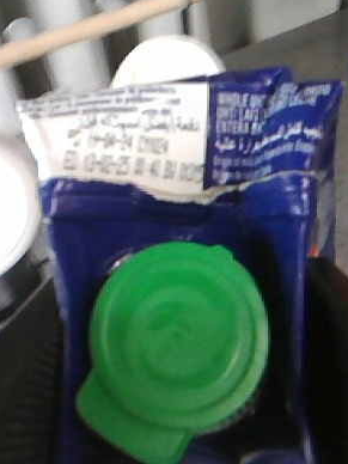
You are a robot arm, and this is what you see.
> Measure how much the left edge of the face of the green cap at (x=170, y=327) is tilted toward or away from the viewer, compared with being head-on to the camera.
0°
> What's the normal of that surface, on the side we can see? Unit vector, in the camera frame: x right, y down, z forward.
[0.01, -0.04, -1.00]
